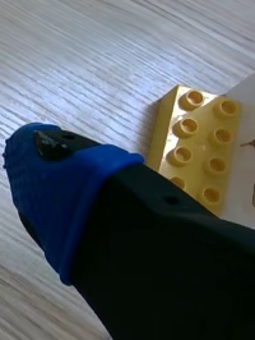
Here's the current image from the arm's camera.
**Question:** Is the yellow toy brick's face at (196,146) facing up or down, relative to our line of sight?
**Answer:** Up

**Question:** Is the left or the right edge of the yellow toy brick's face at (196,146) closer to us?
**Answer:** The left edge

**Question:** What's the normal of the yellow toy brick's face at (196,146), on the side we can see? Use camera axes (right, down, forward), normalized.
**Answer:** [0.31, -0.23, -0.92]

